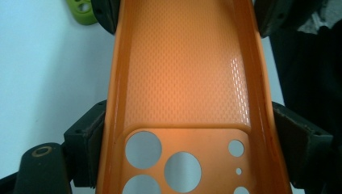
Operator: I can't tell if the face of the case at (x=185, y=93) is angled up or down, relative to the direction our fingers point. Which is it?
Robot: up
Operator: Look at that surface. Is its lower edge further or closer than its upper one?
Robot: closer
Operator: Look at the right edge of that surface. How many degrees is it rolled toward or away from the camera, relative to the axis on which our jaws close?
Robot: 3 deg away from the camera
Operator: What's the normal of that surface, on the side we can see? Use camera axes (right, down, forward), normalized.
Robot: [0.04, -0.33, -0.94]
